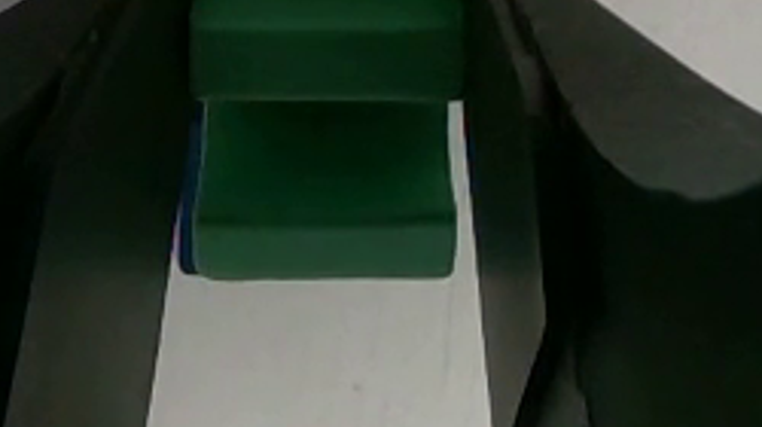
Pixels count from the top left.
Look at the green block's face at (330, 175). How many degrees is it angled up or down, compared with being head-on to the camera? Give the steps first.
Normal (right, down, forward): [0.15, -0.24, -0.96]
Result: up by 15 deg
